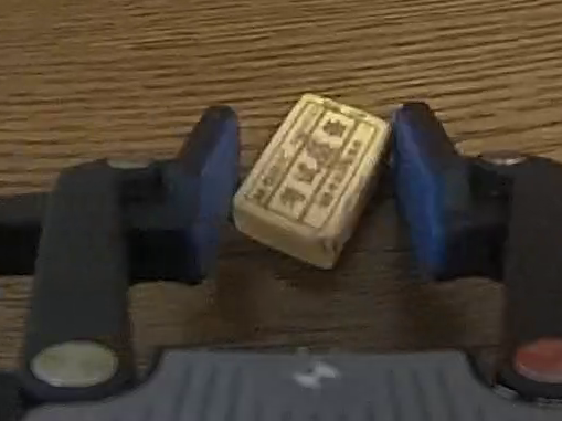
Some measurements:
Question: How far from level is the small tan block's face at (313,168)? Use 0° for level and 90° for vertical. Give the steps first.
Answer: Normal (right, down, forward): (-0.01, -0.39, -0.92)
Up: (-0.07, -0.52, -0.85)
Result: 9°.

